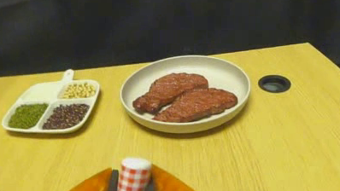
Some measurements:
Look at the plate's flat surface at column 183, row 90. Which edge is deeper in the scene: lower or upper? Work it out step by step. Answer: Normal (right, down, forward): x=-0.08, y=-0.80, z=-0.59
Result: Upper
